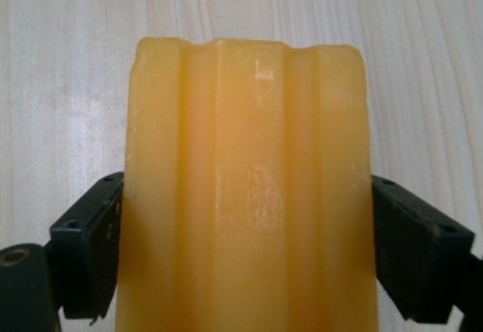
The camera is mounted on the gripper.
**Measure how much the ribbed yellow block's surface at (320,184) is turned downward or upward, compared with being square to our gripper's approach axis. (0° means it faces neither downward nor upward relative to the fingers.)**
Up by 25°.

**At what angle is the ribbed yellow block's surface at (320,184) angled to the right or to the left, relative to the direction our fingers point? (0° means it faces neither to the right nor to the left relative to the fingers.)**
Left by 1°.

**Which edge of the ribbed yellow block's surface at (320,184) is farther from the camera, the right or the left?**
Right.

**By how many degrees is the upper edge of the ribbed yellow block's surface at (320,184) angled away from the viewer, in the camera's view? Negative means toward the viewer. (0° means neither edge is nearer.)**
4

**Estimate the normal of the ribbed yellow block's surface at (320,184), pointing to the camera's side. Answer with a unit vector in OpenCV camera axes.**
[0.09, -0.13, -0.99]

